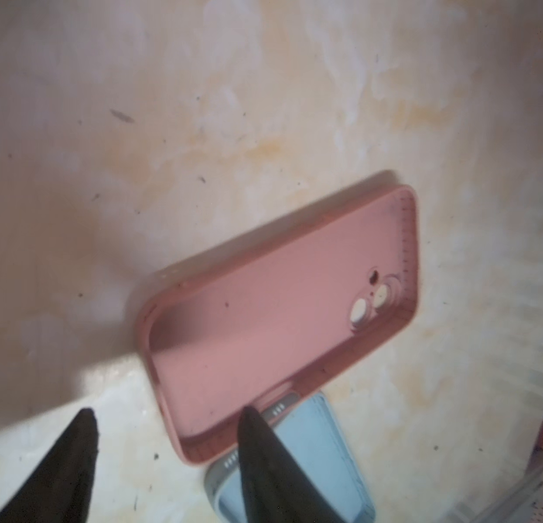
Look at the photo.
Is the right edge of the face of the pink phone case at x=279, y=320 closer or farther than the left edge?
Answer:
Farther.
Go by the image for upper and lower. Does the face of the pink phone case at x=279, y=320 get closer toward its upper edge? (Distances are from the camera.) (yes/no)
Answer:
Yes.
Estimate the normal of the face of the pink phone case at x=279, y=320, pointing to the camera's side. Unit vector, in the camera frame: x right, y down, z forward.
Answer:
x=0.67, y=0.22, z=-0.71
